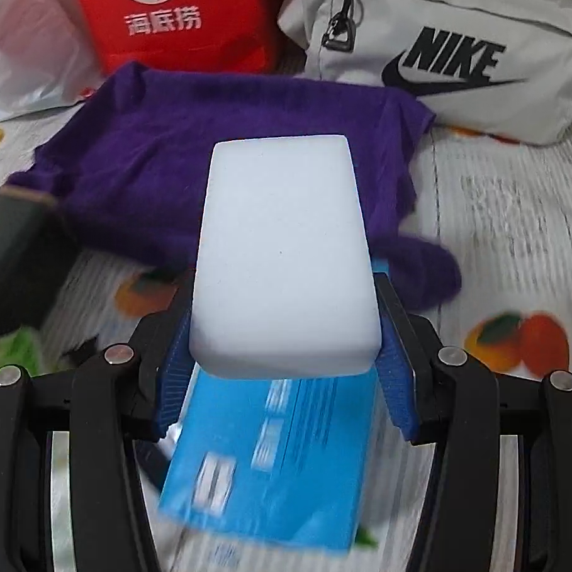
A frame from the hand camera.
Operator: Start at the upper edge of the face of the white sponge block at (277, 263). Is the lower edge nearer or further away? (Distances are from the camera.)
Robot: nearer
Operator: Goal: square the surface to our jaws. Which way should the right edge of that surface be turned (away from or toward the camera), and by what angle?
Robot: turn it 4° away from the camera
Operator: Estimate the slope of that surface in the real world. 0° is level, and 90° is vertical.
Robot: 4°
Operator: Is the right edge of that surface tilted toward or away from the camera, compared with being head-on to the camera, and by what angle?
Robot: 5° toward
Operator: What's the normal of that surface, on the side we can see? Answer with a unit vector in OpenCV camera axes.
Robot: [-0.06, -0.43, -0.90]
